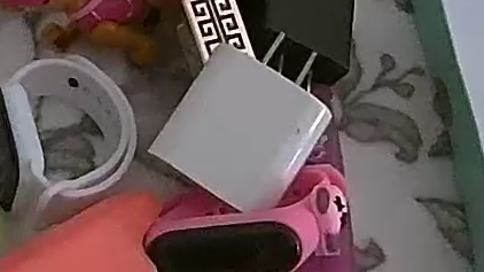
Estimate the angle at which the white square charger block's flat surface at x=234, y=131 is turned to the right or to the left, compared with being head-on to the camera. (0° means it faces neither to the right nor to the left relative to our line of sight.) To the left by 2 degrees
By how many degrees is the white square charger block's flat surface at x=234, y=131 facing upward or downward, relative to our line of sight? Upward by 15 degrees
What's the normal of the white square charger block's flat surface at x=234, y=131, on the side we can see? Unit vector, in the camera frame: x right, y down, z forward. [-0.03, -0.25, -0.97]
